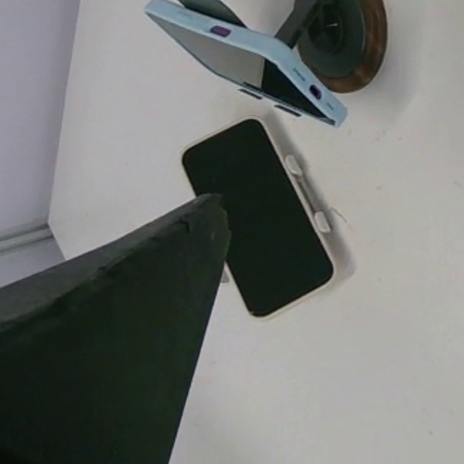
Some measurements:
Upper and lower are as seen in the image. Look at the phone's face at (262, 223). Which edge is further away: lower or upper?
upper
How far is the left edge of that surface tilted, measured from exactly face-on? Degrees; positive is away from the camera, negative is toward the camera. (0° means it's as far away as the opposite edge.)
11
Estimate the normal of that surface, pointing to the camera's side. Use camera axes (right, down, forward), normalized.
[-0.24, -0.16, -0.96]
